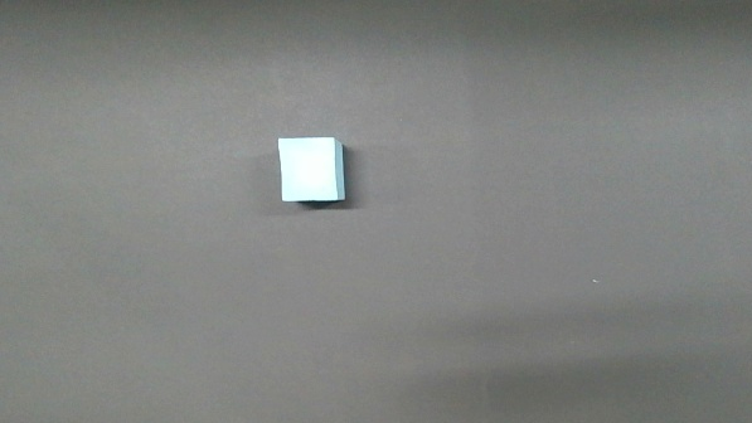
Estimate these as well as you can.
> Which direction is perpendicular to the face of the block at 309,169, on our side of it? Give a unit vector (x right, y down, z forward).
(-0.07, 0.06, -1.00)
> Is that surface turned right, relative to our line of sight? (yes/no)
no
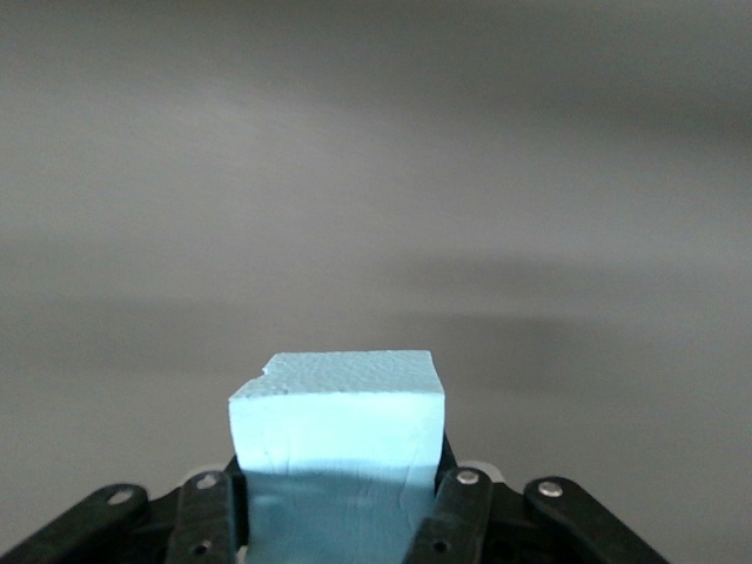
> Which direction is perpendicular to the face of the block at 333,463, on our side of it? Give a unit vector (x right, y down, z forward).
(0.00, 0.00, -1.00)
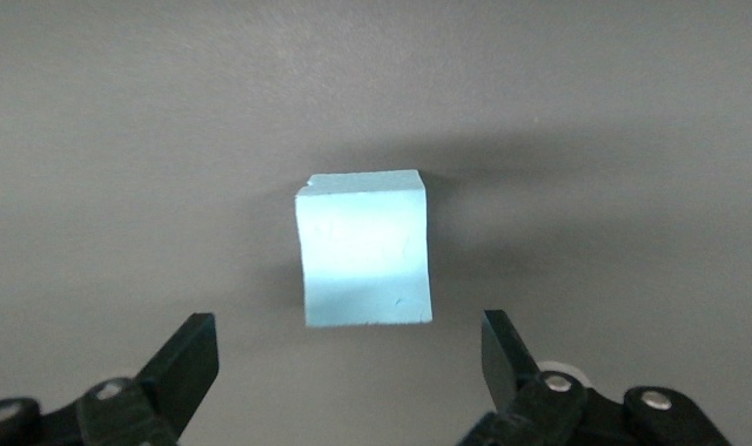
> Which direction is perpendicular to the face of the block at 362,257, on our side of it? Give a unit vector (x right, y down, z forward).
(-0.03, 0.25, -0.97)
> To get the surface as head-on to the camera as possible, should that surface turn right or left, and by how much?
turn it right by 4 degrees
